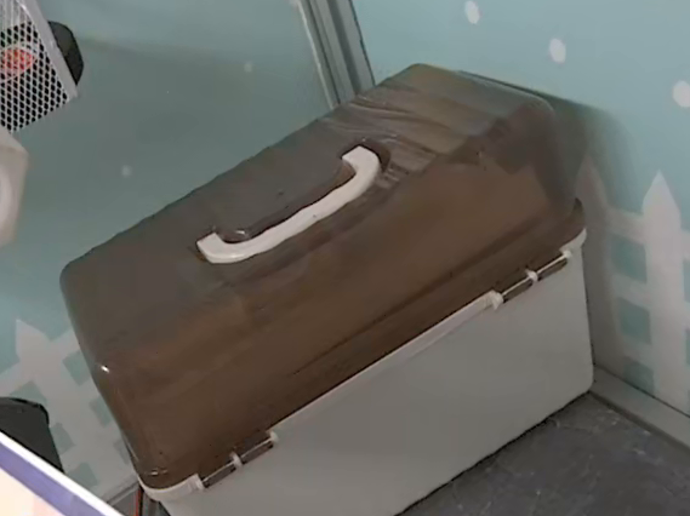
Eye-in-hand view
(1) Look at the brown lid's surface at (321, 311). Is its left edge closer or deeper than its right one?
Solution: Closer
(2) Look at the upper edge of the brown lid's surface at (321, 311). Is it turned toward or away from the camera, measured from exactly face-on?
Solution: Toward the camera
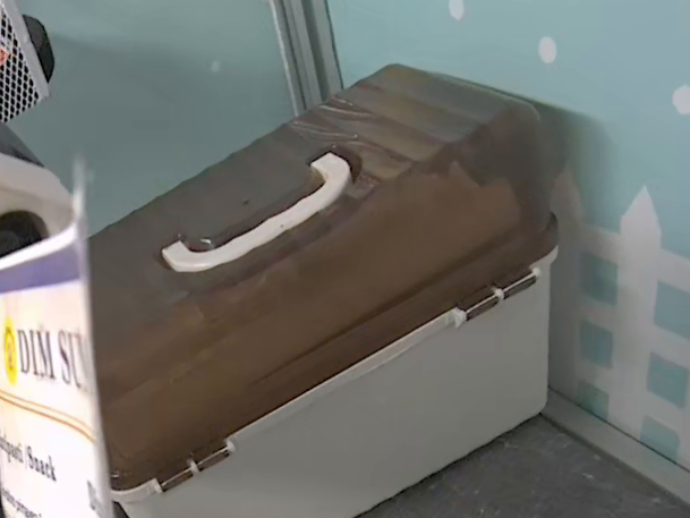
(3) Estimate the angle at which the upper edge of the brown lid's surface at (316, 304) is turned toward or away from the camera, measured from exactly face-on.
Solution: Toward the camera by 15°
